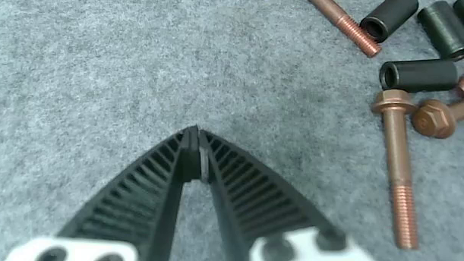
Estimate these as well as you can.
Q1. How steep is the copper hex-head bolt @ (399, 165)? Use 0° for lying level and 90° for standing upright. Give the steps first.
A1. Ends: upper (391, 89); lower (407, 249)
Axis, lower to upper (right, down, forward): x=0.10, y=-0.96, z=0.27
Up: x=0.06, y=-0.35, z=-0.94
Result: 5 deg

